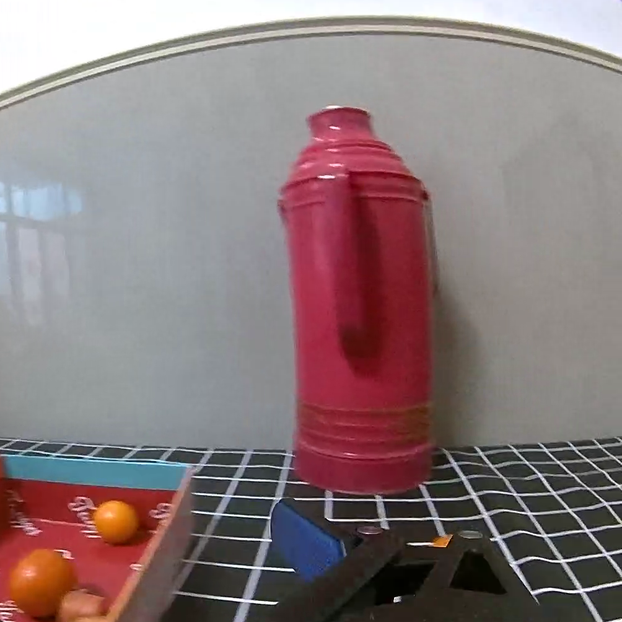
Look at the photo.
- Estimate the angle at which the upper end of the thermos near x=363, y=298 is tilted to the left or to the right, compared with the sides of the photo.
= 2° left
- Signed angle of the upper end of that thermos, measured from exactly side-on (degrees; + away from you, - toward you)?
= -2
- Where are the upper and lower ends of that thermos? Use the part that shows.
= x=340, y=105 and x=356, y=494
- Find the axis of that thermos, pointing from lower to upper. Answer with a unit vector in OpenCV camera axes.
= (-0.03, -1.00, -0.05)
